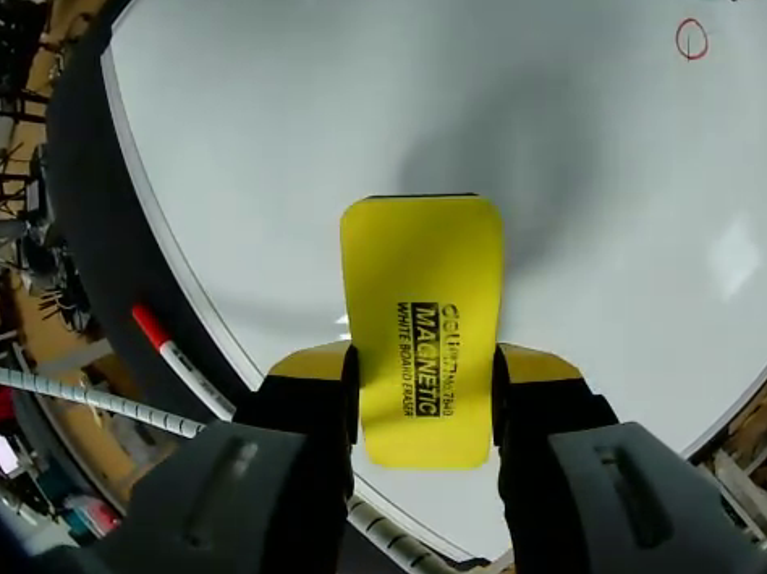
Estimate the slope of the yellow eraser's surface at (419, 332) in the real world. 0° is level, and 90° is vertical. 2 deg
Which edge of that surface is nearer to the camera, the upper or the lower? The upper edge
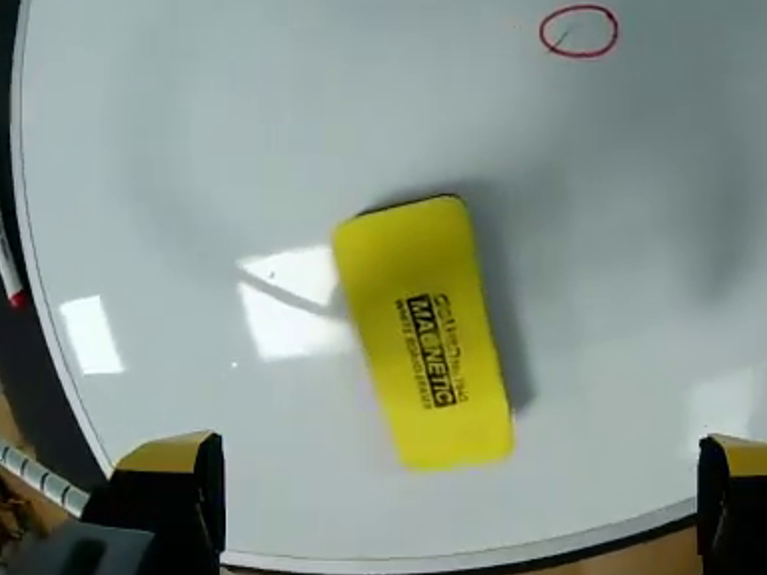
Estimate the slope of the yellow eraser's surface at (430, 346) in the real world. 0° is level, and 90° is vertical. 2 deg
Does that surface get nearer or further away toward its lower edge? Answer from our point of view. Further away
